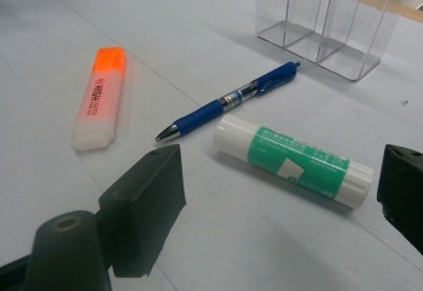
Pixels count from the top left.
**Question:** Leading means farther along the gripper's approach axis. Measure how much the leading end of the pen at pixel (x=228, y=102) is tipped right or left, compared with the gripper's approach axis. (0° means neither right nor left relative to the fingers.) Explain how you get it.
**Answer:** Ends: right (x=300, y=65); left (x=155, y=140)
Axis, left to right (right, down, forward): (0.81, -0.49, 0.32)
Fingers: (0.16, -0.31, 0.94)
Result: 52° right

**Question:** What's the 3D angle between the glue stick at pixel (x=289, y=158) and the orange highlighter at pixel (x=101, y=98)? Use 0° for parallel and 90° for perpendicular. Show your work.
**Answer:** Ends: right (x=367, y=191); left (x=217, y=128)
Axis, left to right (right, down, forward): (0.83, 0.37, -0.41)
Other ends: upper (x=113, y=45); lower (x=90, y=151)
Other axis, lower to upper: (-0.12, -0.75, 0.65)
Result: 50°

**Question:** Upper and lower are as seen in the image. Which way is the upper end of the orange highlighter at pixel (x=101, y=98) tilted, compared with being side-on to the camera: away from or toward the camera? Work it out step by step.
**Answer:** Ends: upper (x=113, y=45); lower (x=90, y=151)
Axis, lower to upper (right, down, forward): (-0.12, -0.75, 0.65)
Result: away

